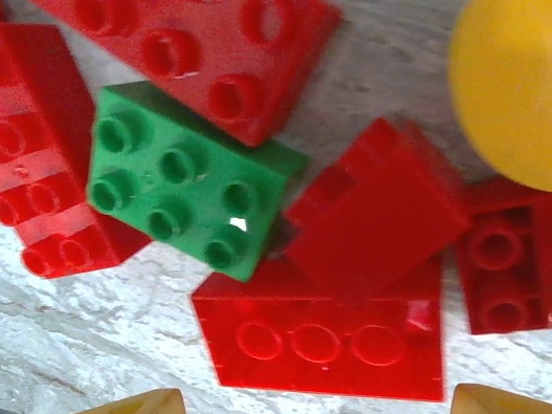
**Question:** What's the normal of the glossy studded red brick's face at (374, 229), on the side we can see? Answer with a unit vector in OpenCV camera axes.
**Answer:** [-0.36, 0.33, -0.87]

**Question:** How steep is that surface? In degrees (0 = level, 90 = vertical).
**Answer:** 2 degrees

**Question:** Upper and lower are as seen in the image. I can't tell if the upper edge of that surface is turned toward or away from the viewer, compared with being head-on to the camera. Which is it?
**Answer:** toward

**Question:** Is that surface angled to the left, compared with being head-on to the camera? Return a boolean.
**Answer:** true

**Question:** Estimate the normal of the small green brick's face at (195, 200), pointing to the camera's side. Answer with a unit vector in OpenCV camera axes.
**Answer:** [-0.34, 0.33, -0.88]

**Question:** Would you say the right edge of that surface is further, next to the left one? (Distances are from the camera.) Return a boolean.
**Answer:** false

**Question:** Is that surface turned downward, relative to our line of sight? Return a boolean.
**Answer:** true

